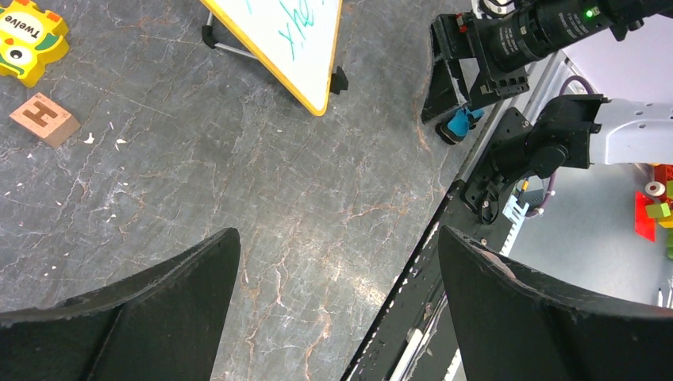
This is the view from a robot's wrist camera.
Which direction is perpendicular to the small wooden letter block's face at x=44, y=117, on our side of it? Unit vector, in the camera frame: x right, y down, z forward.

x=0.37, y=-0.16, z=-0.91

